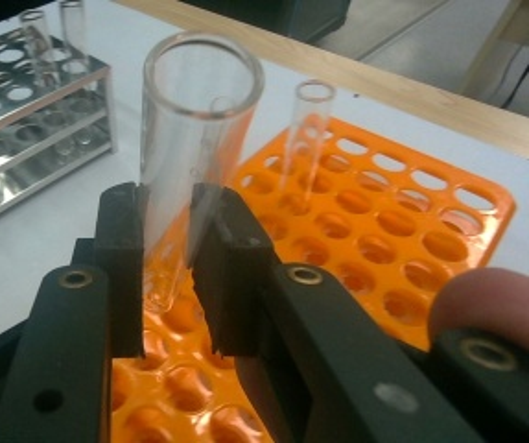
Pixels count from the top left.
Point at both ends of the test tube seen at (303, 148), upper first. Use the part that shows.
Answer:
(317, 80) and (290, 212)
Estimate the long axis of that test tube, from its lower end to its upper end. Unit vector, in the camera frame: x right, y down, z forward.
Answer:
x=0.06, y=-0.53, z=-0.85
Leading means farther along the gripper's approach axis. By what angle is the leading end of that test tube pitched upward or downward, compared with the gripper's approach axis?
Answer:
downward by 50°
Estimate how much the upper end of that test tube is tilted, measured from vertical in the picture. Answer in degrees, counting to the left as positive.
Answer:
-11
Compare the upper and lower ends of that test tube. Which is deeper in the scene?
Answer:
the lower end
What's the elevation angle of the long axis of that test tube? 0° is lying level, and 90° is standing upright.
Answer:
77°
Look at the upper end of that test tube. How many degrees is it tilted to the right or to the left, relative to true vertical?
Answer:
to the left by 5°
